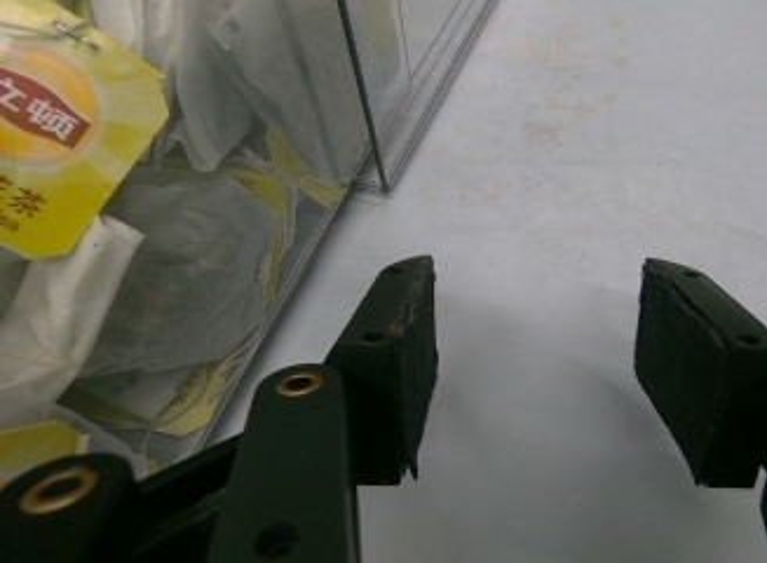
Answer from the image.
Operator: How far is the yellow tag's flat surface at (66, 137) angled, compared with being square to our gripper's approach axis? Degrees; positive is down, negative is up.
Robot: -13
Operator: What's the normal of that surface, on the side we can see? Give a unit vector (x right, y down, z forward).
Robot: [0.10, 0.07, -0.99]
